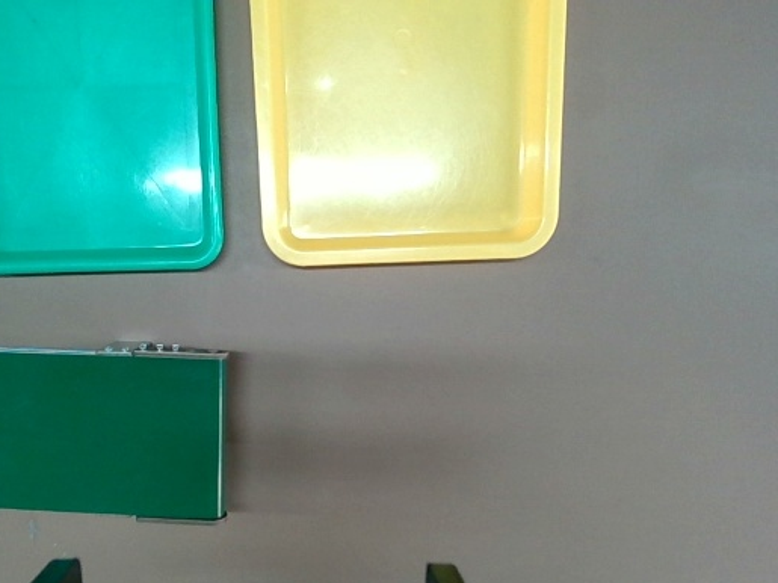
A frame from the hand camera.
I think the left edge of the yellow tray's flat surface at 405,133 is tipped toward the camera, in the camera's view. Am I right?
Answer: Yes
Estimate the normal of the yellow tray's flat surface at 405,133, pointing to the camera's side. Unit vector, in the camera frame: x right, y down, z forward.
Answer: x=0.12, y=0.07, z=-0.99
